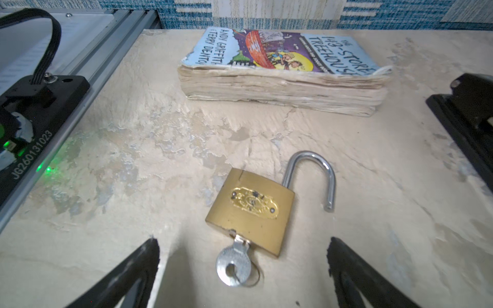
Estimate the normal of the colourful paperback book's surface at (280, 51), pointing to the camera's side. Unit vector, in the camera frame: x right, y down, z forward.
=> [0.03, -0.64, -0.76]
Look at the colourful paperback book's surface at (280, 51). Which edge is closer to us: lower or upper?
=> Lower.
